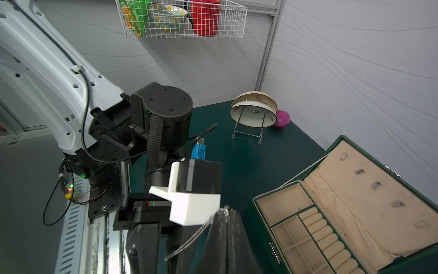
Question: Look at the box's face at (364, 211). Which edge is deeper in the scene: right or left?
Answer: Left

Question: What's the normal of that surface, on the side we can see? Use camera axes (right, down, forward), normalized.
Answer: [-0.81, -0.02, -0.58]

